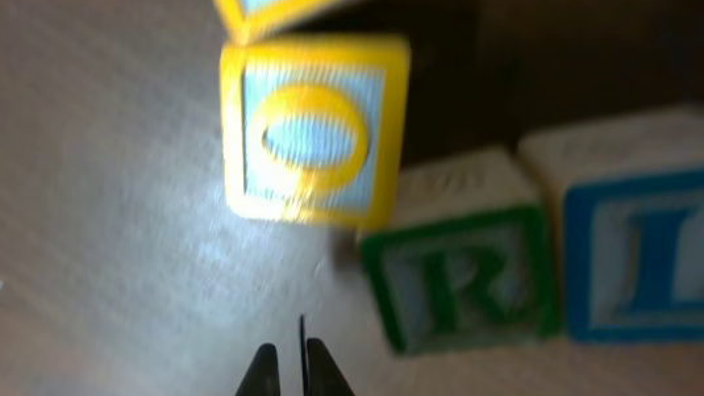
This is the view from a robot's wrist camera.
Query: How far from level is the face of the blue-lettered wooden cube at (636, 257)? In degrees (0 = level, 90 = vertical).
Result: 1°.
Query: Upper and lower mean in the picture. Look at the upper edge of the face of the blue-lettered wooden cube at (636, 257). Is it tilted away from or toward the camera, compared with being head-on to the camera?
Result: Toward.
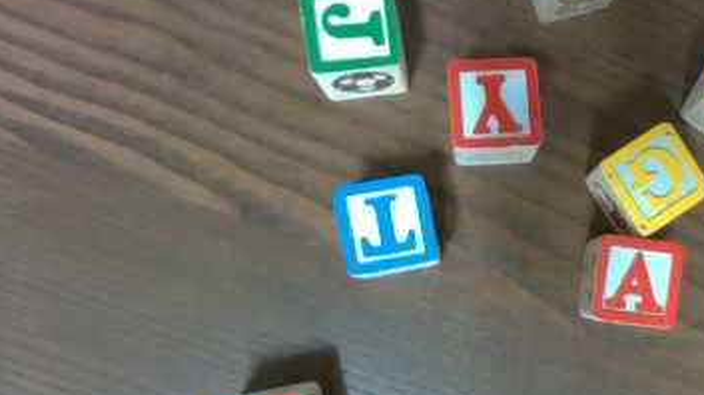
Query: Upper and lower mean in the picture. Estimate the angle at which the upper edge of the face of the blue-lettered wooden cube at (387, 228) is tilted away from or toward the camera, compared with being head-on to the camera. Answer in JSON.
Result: {"direction": "away", "degrees": 5}
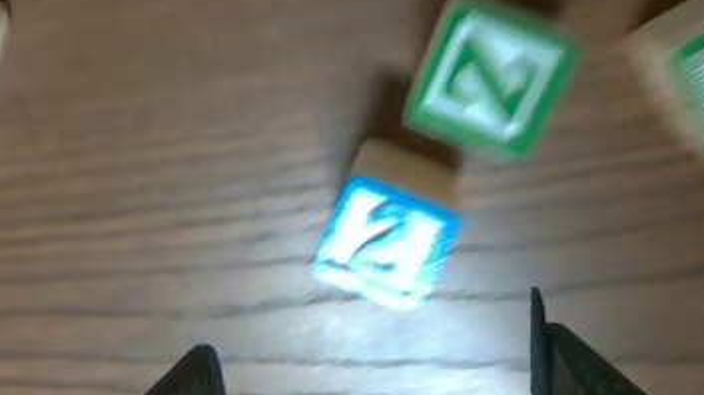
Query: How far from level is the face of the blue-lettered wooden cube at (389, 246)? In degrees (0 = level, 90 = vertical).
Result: 1°.
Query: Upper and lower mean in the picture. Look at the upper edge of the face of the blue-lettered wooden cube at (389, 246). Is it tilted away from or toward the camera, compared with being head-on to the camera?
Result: Toward.
